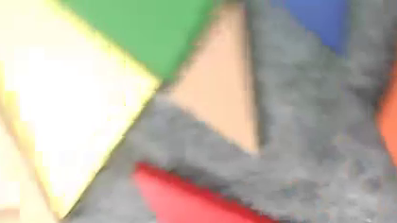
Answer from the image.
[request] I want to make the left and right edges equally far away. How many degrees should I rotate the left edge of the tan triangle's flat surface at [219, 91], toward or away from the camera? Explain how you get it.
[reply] Normal (right, down, forward): (-0.13, 0.33, -0.94)
Result: turn it 5 deg toward the camera
